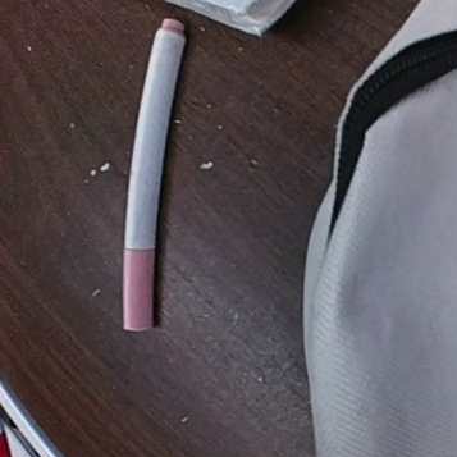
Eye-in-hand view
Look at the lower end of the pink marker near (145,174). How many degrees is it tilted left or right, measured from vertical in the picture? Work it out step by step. Ends: lower (137,331); upper (176,19)
Result: 7 degrees left
